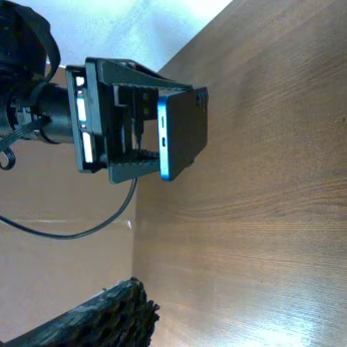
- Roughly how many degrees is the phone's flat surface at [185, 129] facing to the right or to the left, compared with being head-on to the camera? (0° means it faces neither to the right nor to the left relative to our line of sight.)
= to the right by 68°
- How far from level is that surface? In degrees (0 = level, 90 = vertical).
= 45°
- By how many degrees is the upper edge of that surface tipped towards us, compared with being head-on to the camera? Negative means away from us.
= 2
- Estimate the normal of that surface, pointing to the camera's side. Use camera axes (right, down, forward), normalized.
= x=0.92, y=0.04, z=-0.40
